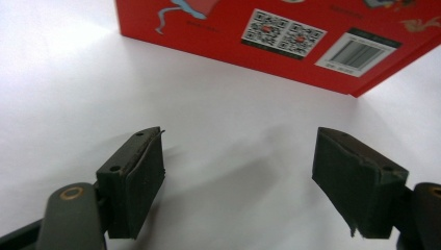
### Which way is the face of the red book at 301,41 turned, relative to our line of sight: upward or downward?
down

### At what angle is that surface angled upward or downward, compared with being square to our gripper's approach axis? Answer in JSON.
{"direction": "down", "degrees": 44}

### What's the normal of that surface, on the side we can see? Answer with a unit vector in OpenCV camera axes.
[-0.08, 0.88, -0.47]

